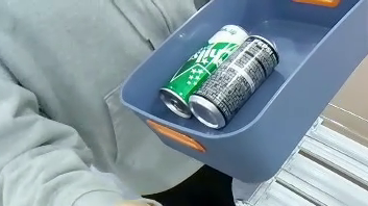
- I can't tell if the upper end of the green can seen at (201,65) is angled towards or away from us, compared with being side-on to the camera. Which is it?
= Away
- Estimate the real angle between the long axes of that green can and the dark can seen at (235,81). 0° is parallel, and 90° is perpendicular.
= 6 degrees
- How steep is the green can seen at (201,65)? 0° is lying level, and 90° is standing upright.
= 2 degrees
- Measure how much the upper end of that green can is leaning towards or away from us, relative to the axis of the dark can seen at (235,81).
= 6 degrees towards
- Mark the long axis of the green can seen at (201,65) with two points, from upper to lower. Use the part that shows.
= (240,26) and (165,106)
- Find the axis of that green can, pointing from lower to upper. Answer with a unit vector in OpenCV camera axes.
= [0.62, -0.73, 0.27]
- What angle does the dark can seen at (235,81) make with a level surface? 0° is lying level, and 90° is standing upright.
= 3 degrees
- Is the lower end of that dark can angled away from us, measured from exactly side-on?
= No
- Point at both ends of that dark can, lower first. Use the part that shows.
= (200,121) and (272,44)
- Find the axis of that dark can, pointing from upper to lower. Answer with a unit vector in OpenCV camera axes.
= [-0.62, 0.69, -0.36]
